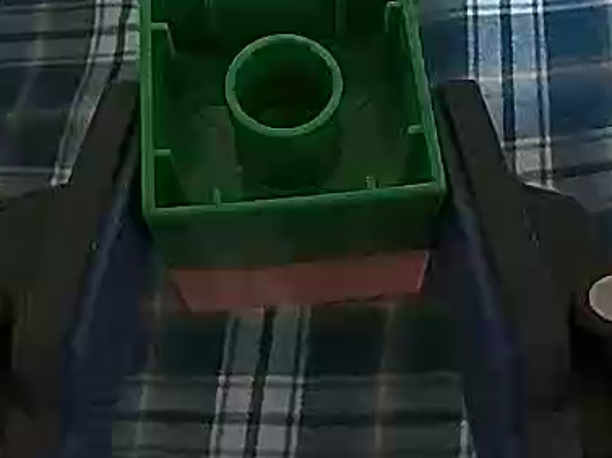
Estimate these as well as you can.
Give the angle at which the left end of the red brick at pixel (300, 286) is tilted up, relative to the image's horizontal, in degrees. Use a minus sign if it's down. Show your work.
Ends: left (170, 294); right (429, 274)
Result: -5
